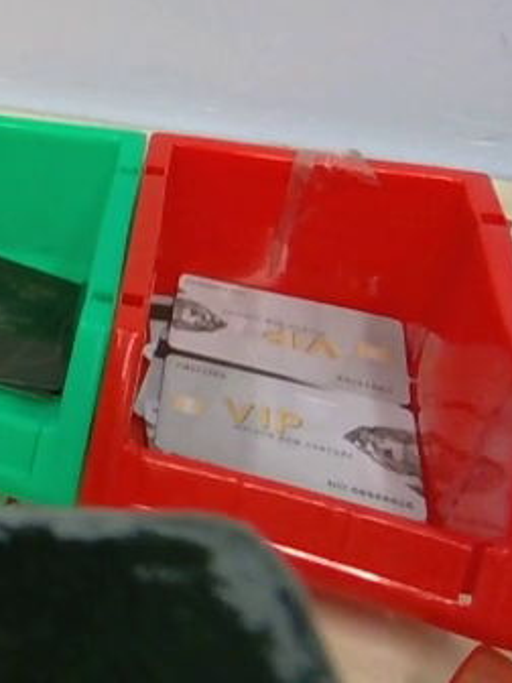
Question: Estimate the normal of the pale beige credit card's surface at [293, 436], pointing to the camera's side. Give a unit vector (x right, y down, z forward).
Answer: (0.25, -0.72, -0.64)

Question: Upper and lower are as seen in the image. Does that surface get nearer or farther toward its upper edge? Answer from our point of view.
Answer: Farther.

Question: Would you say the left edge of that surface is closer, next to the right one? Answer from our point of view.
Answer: Yes.

